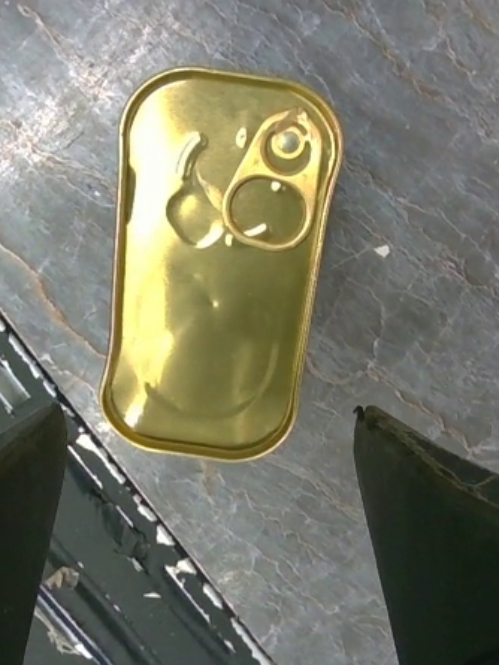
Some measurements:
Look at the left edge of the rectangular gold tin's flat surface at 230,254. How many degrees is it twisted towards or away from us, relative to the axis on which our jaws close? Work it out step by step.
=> Normal (right, down, forward): (0.01, 0.25, -0.97)
Line between the fingertips: (1.00, 0.00, 0.06)
Result: away by 3°
